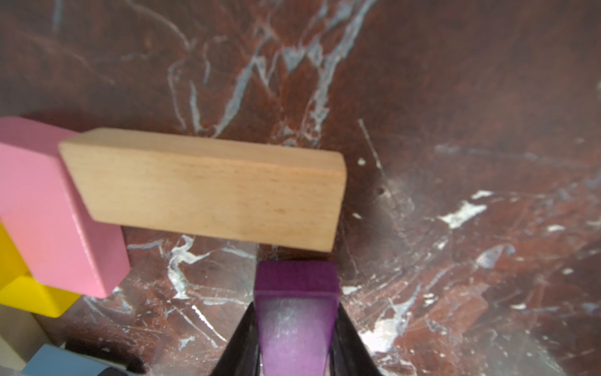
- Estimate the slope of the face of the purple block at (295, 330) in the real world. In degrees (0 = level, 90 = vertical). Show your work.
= Normal (right, down, forward): [-0.02, 0.49, -0.87]
Up: [-0.08, 0.49, -0.87]
Result: 4°
